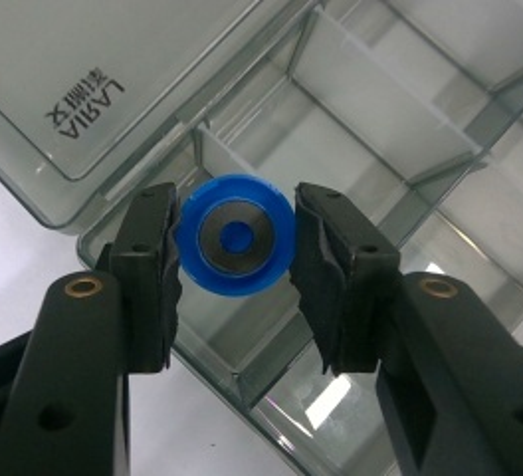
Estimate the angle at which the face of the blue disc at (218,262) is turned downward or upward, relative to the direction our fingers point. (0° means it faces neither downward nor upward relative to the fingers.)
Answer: 9 degrees up.
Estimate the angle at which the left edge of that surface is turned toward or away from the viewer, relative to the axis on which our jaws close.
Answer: 0 degrees.
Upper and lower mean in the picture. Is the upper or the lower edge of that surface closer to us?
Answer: Upper.
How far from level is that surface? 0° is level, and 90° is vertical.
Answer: 14 degrees.
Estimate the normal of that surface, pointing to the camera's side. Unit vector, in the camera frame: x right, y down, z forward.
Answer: [0.12, 0.15, -0.98]
